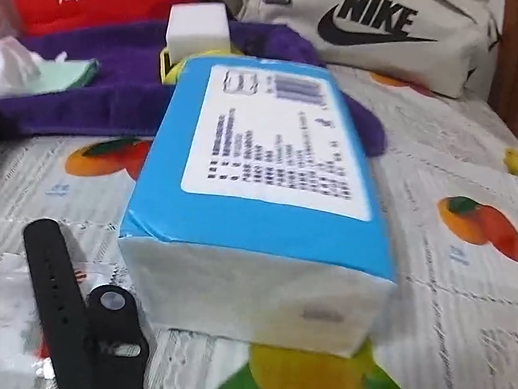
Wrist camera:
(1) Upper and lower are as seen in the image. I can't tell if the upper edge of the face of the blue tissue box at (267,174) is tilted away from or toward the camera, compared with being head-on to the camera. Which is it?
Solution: Away
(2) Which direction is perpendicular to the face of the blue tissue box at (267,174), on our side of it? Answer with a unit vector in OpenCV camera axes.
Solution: [0.10, -0.75, -0.66]
